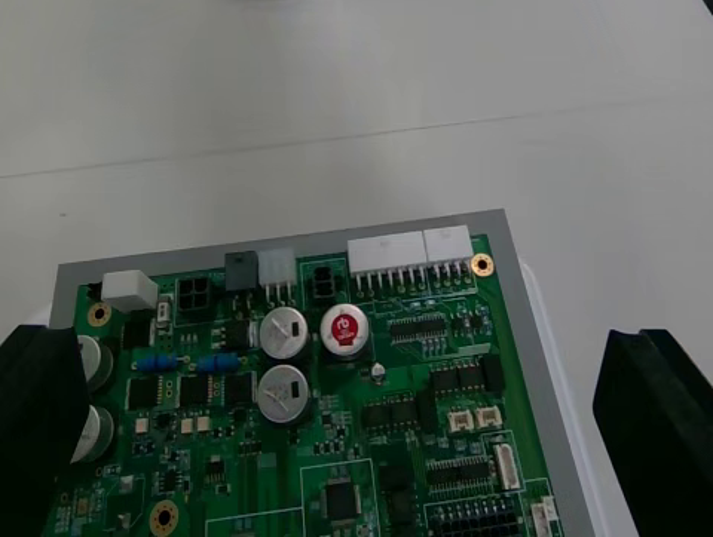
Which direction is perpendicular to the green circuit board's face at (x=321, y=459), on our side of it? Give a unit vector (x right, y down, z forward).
[-0.05, -0.24, -0.97]

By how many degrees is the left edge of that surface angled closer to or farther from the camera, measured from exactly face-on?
farther by 6 degrees

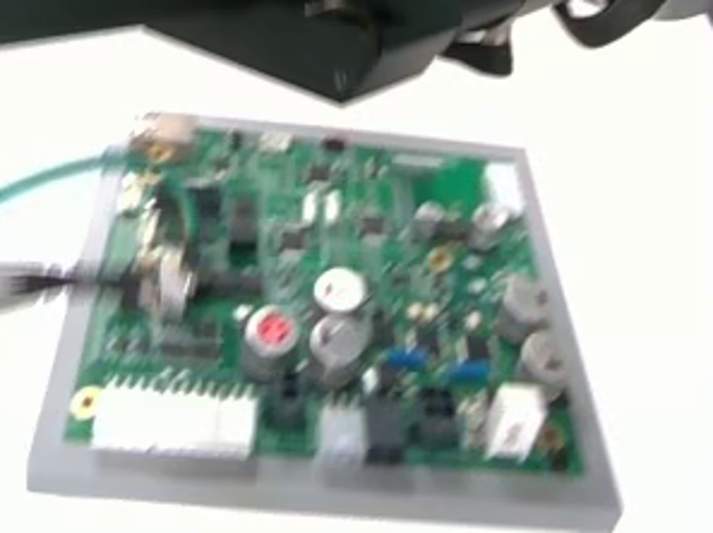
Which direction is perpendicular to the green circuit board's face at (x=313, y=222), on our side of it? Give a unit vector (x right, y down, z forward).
[0.18, -0.62, -0.76]

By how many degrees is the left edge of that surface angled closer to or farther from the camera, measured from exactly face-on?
closer by 11 degrees

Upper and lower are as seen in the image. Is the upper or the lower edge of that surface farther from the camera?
upper

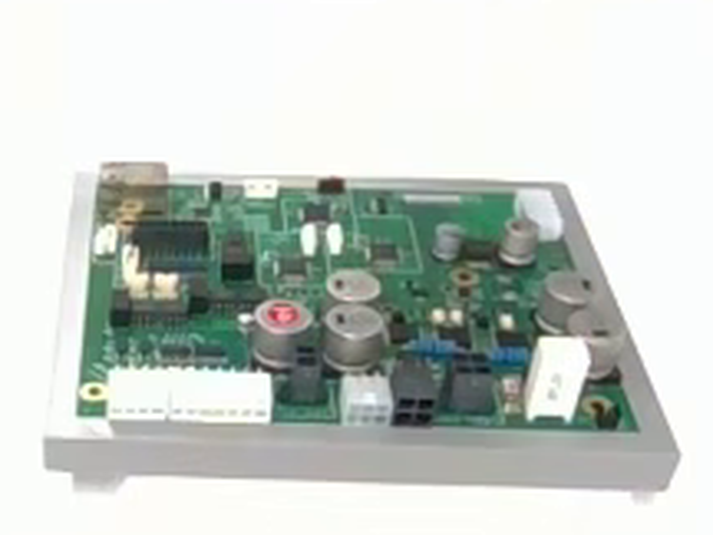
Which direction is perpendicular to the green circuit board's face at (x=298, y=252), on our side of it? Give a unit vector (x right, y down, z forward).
[0.10, -0.85, -0.52]

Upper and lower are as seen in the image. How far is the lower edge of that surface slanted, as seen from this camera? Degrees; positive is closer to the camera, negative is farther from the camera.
59

